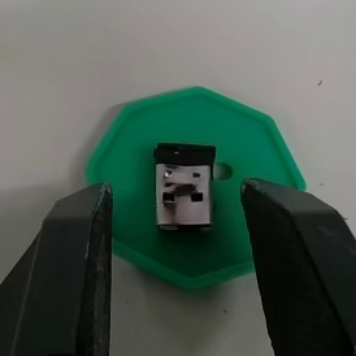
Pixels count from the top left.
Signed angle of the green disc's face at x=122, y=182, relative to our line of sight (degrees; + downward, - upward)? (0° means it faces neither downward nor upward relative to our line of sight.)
-27
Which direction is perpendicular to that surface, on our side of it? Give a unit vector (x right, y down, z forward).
[0.05, -0.47, -0.88]
